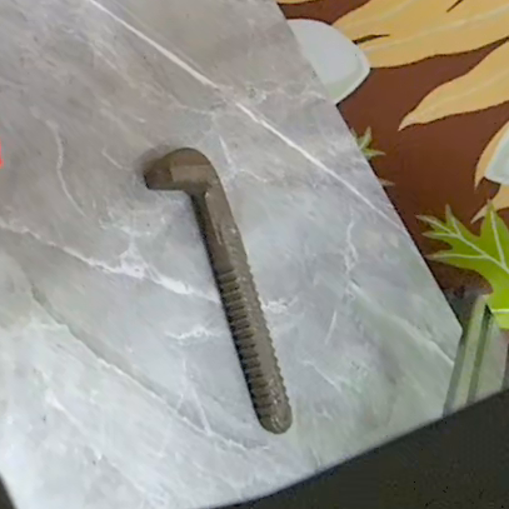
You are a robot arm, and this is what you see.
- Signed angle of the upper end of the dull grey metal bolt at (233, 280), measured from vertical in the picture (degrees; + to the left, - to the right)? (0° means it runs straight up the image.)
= 17
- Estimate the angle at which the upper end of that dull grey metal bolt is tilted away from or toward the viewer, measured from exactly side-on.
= 1° toward
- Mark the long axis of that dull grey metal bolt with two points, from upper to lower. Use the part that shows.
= (191, 143) and (281, 432)
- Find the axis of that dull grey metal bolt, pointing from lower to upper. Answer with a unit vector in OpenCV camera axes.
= x=-0.27, y=-0.96, z=0.00
